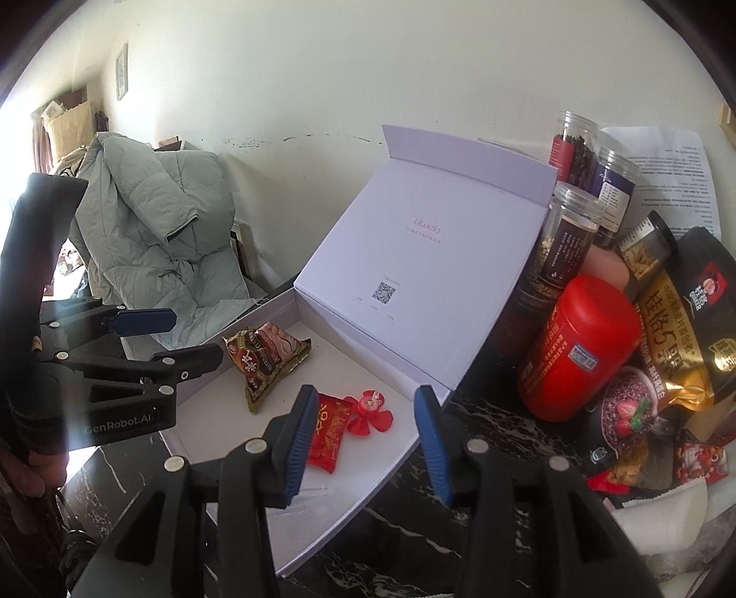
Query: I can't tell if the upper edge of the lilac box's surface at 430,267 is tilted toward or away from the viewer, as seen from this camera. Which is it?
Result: Away
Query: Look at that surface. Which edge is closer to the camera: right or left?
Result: Right
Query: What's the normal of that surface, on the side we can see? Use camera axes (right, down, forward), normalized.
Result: (-0.35, -0.34, -0.87)
